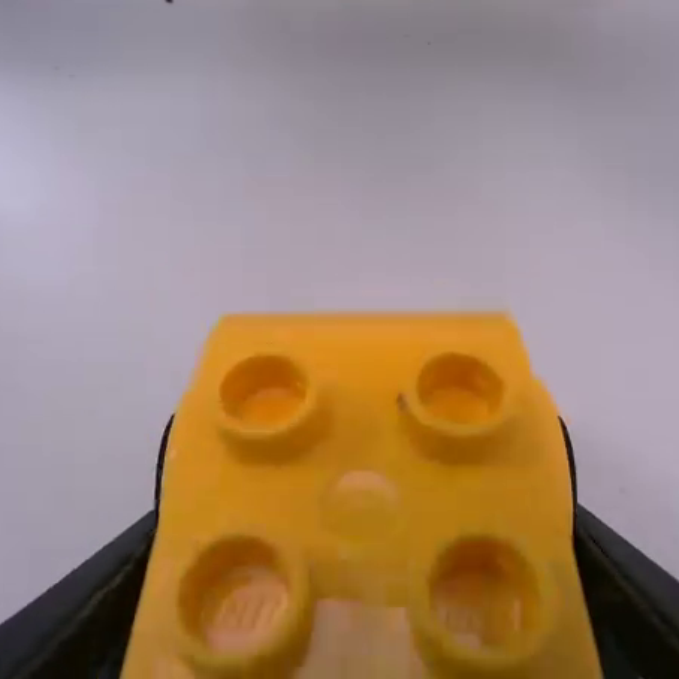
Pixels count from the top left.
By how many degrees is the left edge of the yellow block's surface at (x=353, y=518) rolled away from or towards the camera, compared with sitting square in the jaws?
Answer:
0°
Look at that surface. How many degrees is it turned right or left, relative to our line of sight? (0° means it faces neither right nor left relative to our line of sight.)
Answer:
2° left
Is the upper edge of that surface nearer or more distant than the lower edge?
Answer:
more distant
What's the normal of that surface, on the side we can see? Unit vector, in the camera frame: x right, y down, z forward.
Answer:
(-0.05, -0.53, -0.85)
